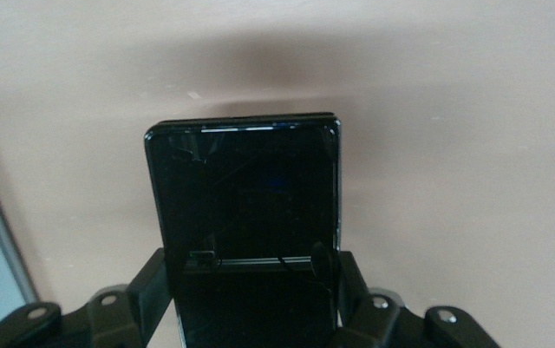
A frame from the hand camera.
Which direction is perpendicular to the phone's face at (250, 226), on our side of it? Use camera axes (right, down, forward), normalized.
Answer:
[-0.03, 0.35, -0.94]
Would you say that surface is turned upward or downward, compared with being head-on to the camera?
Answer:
Downward.
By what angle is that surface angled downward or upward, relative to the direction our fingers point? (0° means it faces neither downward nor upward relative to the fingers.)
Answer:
8 degrees downward.
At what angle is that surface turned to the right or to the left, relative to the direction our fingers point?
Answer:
2 degrees to the left.
